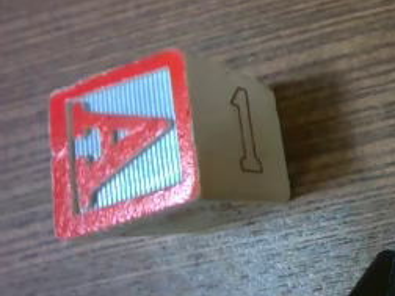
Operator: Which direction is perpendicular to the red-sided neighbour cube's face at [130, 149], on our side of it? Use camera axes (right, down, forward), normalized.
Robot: (-0.61, -0.10, -0.78)
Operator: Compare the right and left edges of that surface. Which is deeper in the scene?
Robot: Left
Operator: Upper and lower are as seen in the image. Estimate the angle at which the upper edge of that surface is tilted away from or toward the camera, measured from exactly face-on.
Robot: 8° away
